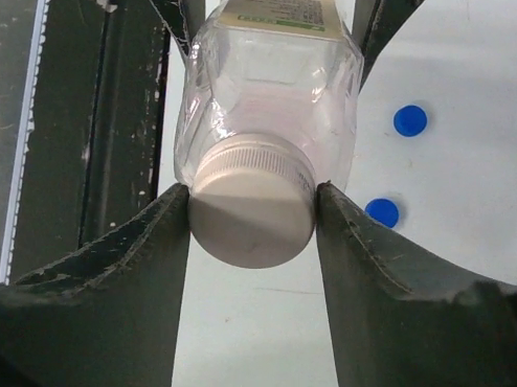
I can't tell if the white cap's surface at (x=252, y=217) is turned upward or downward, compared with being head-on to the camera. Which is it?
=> Down.
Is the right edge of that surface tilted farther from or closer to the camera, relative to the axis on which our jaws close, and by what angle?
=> Closer by 3°.
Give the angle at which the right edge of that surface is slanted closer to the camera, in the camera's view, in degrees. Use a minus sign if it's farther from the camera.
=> 4
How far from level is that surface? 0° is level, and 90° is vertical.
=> 34°.
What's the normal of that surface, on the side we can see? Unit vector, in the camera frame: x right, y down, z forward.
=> [-0.05, 0.49, -0.87]
